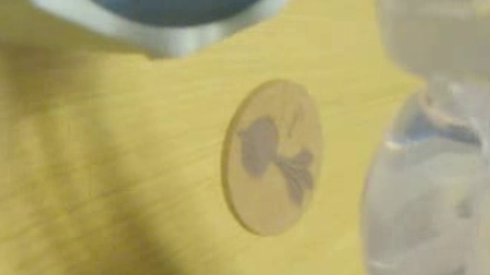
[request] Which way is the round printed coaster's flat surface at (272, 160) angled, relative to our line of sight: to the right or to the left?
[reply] right
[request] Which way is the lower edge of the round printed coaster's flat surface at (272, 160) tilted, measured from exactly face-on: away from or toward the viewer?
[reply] away
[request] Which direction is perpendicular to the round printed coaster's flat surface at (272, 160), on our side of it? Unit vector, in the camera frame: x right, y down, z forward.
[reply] (0.76, 0.12, -0.63)
